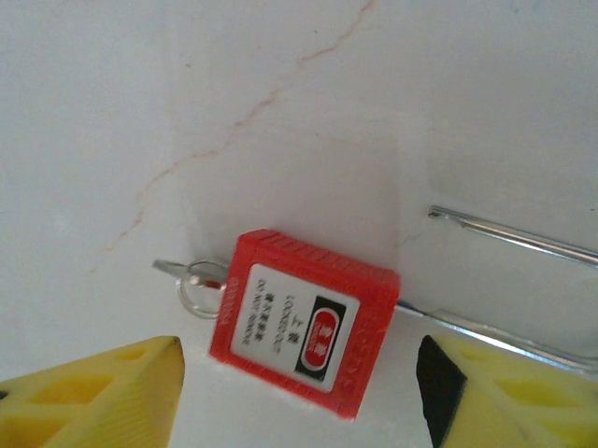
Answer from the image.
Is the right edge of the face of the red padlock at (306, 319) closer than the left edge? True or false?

True

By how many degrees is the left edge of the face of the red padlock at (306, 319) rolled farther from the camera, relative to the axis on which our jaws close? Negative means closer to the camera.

15

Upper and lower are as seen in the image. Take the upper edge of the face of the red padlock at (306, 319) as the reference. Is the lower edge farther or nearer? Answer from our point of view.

Farther

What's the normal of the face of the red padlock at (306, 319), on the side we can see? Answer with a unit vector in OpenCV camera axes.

x=-0.27, y=0.08, z=-0.96

